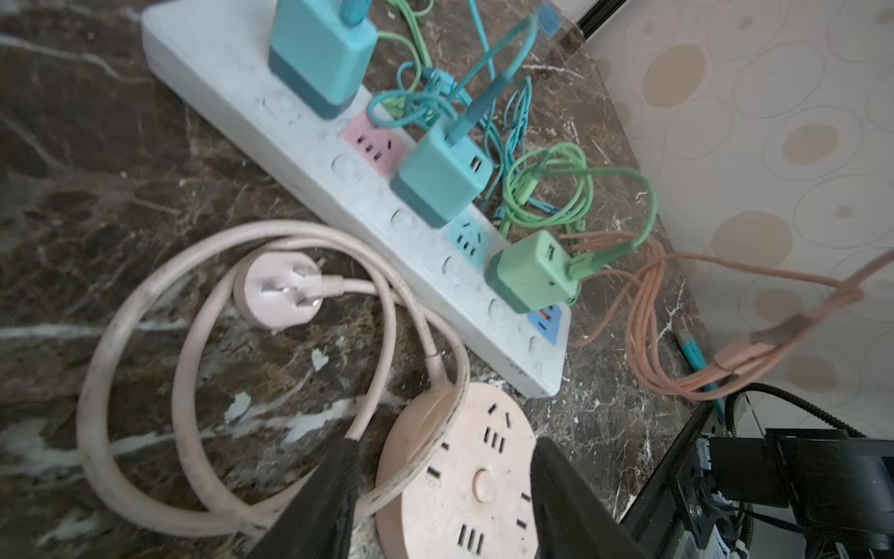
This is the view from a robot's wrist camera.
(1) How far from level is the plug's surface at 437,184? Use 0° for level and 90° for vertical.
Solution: 89°
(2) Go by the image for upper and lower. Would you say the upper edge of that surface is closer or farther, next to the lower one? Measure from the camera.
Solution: closer
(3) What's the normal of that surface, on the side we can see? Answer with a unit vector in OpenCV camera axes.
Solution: x=-0.35, y=0.71, z=-0.61
